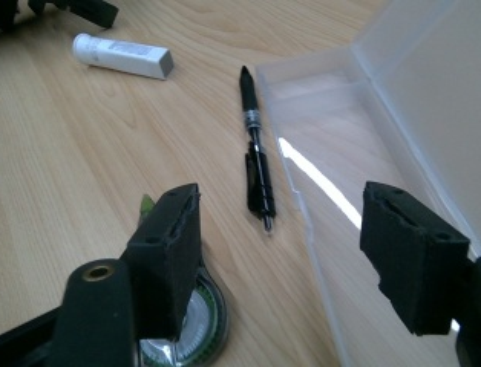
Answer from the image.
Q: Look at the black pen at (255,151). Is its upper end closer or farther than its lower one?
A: Farther.
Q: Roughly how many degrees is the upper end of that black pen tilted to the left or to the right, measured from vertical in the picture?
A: 6° left.
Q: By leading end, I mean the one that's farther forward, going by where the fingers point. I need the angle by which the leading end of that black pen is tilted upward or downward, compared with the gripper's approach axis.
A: 38° up.
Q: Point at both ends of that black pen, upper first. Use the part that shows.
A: (246,66) and (264,233)
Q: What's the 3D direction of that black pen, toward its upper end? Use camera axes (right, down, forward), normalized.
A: [-0.06, -0.83, 0.56]
